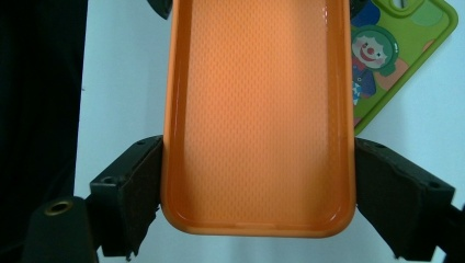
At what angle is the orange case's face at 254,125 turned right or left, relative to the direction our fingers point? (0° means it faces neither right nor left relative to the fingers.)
0°
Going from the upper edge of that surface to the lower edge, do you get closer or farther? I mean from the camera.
closer
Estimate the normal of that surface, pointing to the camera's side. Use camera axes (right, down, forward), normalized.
[0.01, -0.14, -0.99]
